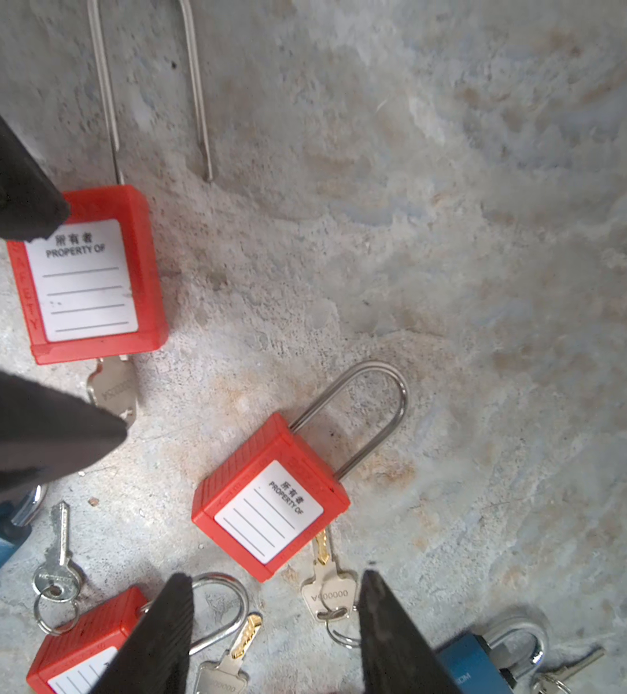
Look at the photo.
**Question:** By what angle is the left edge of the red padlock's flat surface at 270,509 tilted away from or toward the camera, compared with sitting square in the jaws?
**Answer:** Toward the camera by 4°.

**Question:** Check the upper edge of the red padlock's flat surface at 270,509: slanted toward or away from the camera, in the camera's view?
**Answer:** Toward the camera.

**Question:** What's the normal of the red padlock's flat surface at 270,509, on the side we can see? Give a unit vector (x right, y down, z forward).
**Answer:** x=0.20, y=0.21, z=-0.96

